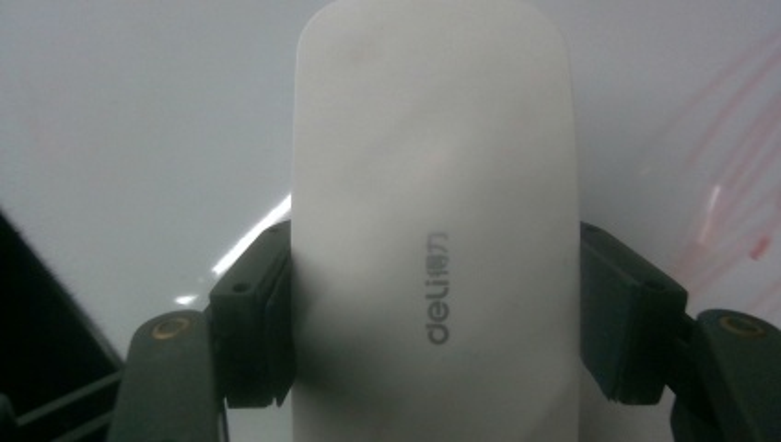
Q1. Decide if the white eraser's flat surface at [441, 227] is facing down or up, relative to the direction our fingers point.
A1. Up.

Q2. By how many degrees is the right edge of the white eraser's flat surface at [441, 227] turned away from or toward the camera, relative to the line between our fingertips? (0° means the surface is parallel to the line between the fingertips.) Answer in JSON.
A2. {"direction": "toward", "degrees": 1}

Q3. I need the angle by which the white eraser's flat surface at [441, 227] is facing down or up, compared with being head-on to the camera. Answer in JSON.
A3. {"direction": "up", "degrees": 4}

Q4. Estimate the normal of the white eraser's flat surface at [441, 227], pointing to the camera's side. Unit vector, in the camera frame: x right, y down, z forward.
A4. [-0.02, -0.09, -1.00]

